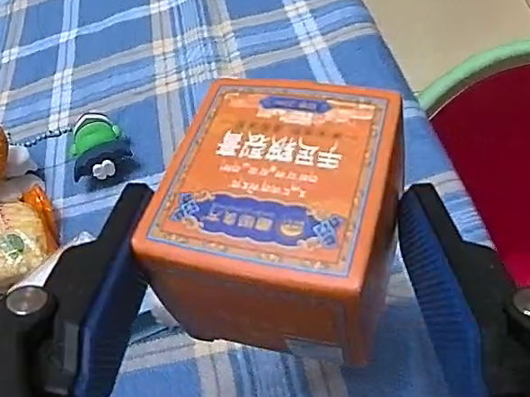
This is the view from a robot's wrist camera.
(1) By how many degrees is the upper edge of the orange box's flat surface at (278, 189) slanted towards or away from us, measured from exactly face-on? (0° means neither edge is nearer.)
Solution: 34° away from us.
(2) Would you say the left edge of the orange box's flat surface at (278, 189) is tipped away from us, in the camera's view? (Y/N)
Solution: Y
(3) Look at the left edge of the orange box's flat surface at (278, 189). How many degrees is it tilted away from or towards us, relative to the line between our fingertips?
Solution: 7° away from us.
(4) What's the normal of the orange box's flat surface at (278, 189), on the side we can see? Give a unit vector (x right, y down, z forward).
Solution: x=-0.14, y=-0.54, z=-0.83
